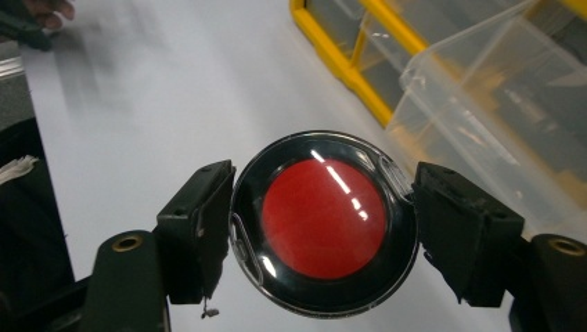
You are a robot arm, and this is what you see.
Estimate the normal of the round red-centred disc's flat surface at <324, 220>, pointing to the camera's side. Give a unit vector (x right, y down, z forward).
(-0.04, -0.46, -0.88)
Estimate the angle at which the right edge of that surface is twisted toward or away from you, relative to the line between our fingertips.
3 degrees toward me
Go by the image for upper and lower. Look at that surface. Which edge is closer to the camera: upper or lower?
The lower edge
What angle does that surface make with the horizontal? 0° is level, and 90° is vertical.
6 degrees
